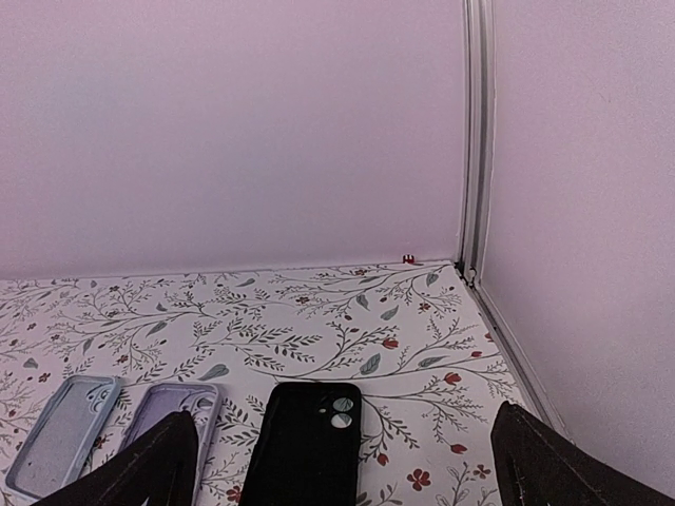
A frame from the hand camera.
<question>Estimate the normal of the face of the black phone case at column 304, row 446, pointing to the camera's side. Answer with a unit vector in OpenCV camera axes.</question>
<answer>x=-0.06, y=-0.89, z=-0.45</answer>
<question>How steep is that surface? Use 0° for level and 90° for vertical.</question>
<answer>0 deg.</answer>
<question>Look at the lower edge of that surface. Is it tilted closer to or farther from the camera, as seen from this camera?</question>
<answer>Closer.</answer>
